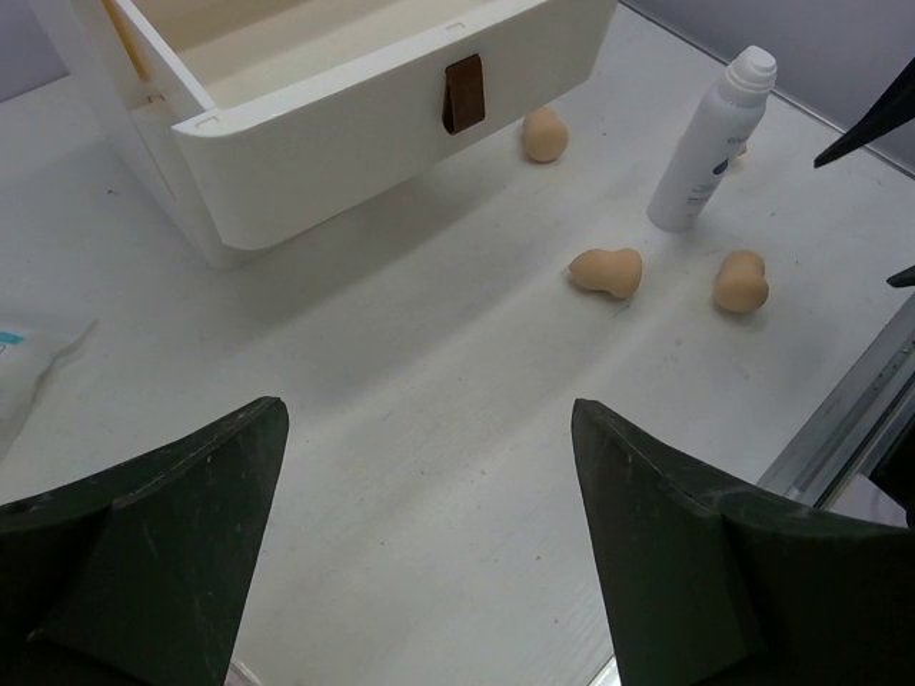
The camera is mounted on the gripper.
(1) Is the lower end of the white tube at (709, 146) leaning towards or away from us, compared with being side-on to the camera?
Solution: away
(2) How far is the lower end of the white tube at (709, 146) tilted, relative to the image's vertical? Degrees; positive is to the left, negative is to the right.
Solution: 30
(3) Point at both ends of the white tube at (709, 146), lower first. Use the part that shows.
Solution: (661, 228) and (764, 50)
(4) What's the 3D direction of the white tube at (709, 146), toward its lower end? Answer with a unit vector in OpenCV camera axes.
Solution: x=-0.08, y=0.51, z=0.86
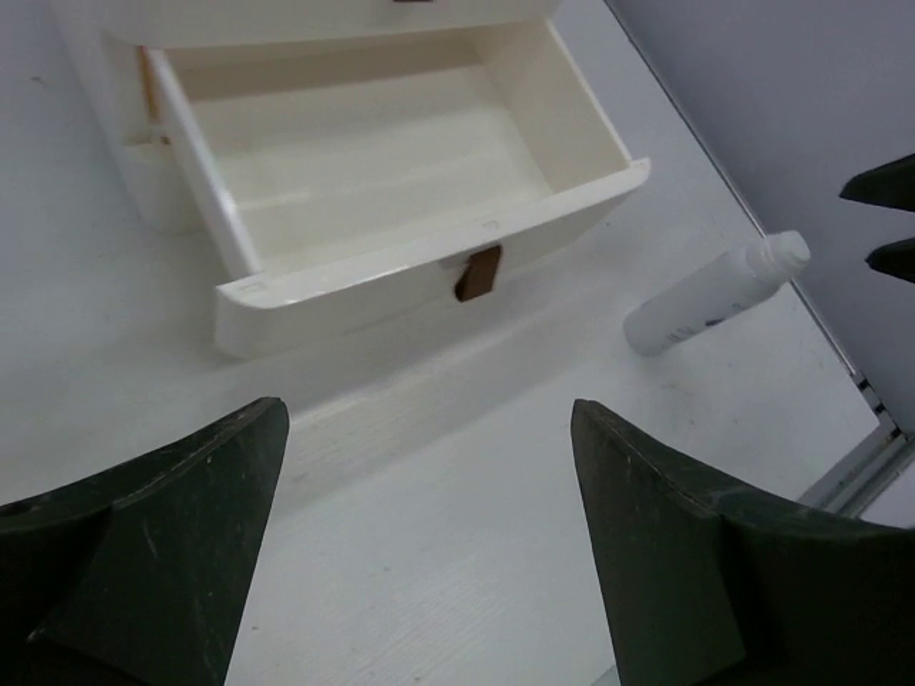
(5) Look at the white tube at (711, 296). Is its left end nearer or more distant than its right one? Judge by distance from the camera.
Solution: more distant
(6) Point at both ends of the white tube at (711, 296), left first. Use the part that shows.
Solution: (628, 342) and (805, 243)
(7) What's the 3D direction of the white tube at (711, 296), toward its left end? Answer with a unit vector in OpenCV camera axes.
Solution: x=-0.40, y=0.37, z=0.84
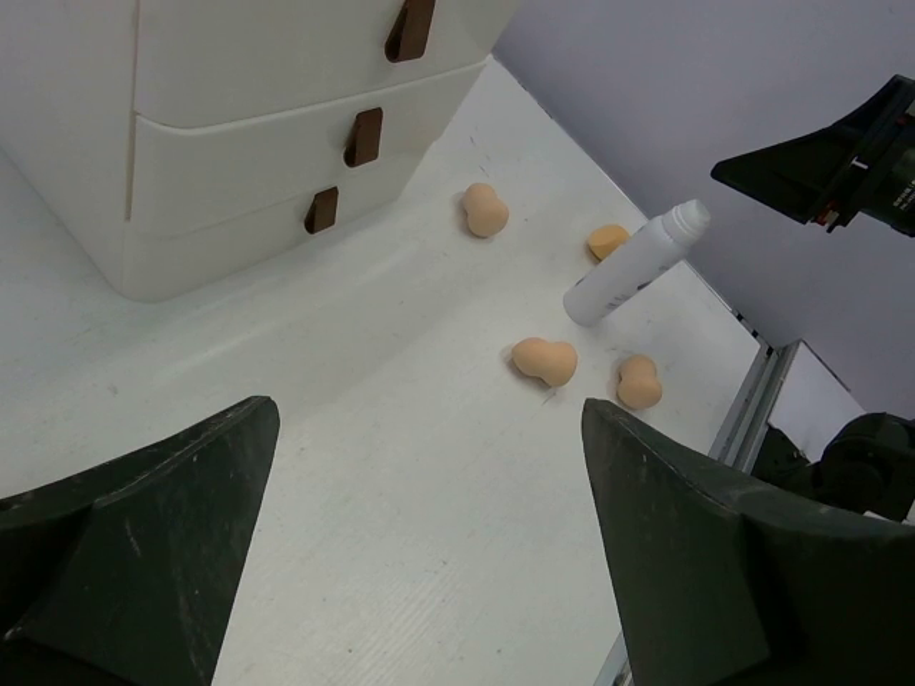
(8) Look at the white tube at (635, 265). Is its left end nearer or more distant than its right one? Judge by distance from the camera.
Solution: more distant
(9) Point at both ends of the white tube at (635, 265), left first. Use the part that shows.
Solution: (570, 317) and (707, 209)
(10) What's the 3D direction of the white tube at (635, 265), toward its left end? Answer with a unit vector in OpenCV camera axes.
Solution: x=-0.49, y=0.47, z=0.74
